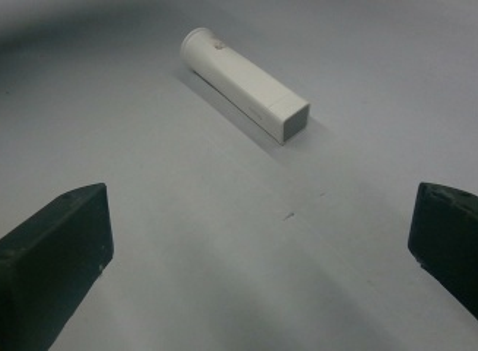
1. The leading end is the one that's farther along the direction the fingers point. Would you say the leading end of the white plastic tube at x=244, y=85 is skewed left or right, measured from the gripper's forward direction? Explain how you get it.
Ends: left x=185, y=38; right x=301, y=130
Axis, right to left (right, down, forward): (-0.64, -0.64, 0.43)
Fingers: (-0.03, -0.31, 0.95)
Result: Left.
